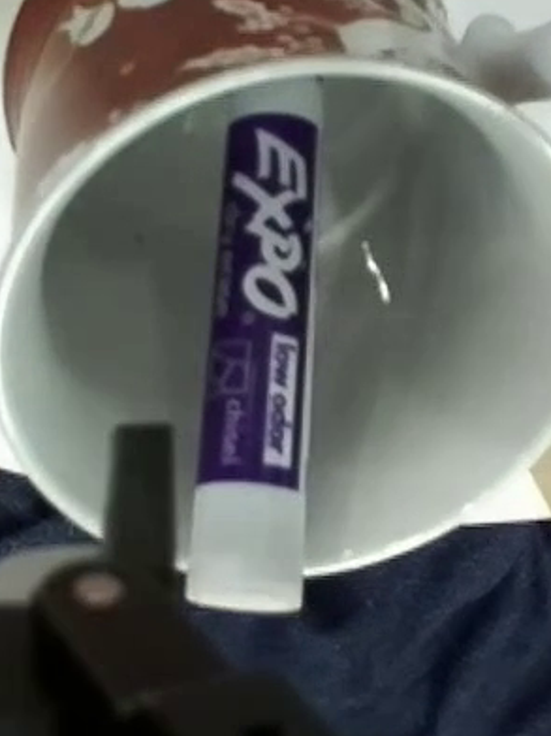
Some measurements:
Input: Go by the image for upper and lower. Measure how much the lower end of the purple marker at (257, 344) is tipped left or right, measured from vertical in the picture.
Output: left by 3°
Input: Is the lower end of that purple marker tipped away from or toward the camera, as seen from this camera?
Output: toward the camera
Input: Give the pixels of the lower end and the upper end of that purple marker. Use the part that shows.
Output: (242, 610) and (273, 78)
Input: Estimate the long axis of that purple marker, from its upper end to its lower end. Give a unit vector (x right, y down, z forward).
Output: (-0.05, 0.97, -0.25)
